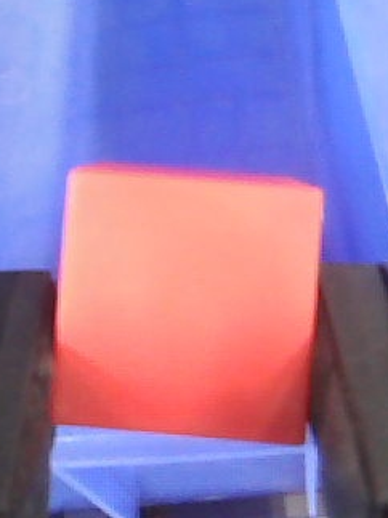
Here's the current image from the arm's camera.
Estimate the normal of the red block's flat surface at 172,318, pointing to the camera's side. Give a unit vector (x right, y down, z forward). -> [-0.06, 0.22, -0.97]
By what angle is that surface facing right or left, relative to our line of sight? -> 5° left
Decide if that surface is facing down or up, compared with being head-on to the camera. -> down
